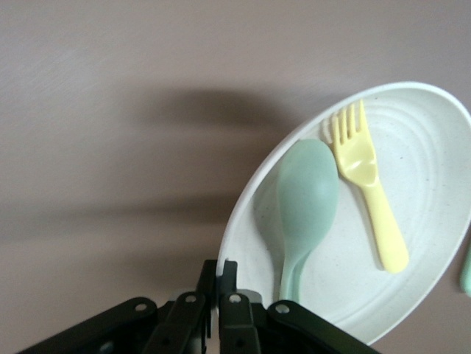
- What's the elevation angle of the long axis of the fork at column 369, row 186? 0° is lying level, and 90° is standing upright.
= 0 degrees.
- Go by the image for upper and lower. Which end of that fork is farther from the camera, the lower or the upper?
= The lower end.
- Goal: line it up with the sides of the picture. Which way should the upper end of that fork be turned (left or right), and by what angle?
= Turn it 21 degrees right.
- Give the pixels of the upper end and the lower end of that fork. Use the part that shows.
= column 339, row 109 and column 402, row 271
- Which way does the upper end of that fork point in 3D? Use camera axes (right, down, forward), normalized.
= [-0.49, -0.80, -0.36]
